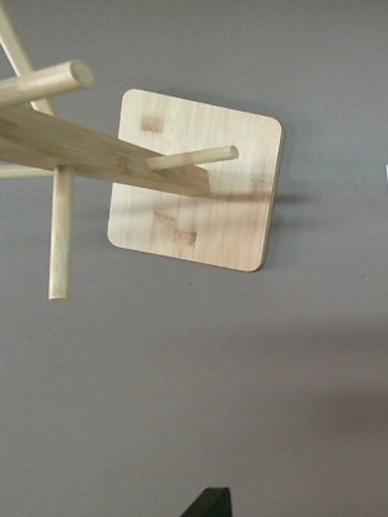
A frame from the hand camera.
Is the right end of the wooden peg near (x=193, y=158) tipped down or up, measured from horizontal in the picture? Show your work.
Ends: right (x=238, y=151); left (x=146, y=165)
Result: up

